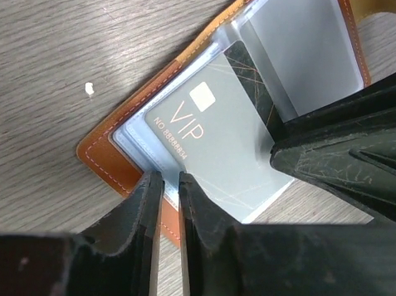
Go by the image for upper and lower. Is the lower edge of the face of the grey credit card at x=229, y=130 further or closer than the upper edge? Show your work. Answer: Normal (right, down, forward): (0.46, 0.33, -0.82)
Result: Further.
